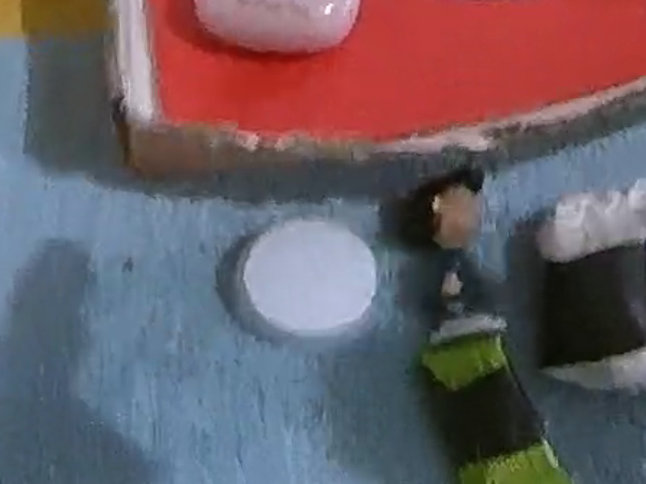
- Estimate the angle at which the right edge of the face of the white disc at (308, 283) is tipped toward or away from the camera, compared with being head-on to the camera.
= 6° away
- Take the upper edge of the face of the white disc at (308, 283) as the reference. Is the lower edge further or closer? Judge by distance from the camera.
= closer
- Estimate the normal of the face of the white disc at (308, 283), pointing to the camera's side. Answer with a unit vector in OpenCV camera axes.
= [0.11, -0.28, -0.95]
